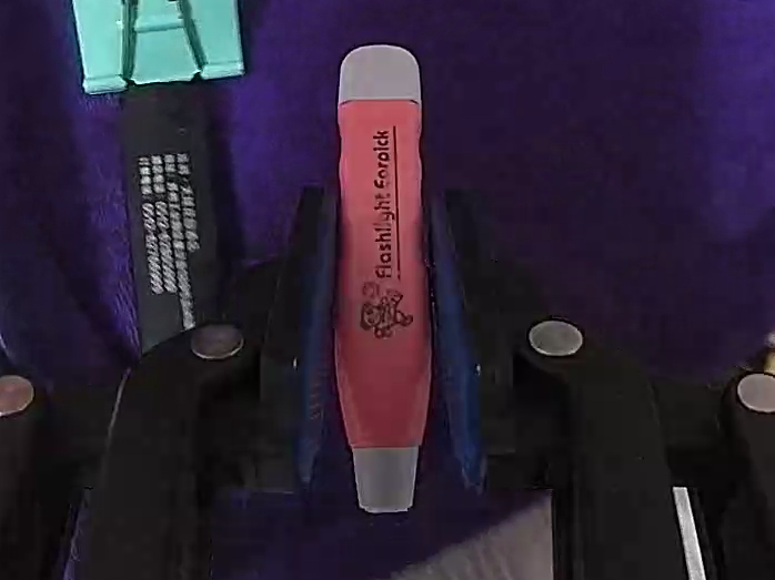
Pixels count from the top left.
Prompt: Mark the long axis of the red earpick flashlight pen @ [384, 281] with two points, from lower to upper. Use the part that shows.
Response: [390, 514] and [378, 44]

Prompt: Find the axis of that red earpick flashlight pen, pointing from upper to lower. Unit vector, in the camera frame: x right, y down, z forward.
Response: x=0.03, y=0.99, z=-0.16

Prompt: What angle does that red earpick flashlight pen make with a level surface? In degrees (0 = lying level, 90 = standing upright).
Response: 3°

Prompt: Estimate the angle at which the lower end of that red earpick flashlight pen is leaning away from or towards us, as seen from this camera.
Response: towards by 11°

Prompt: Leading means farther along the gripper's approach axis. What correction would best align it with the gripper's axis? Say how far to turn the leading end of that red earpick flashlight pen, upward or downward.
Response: turn it down by 44°

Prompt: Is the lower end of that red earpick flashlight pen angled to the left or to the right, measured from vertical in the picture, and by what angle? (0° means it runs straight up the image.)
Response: right by 2°

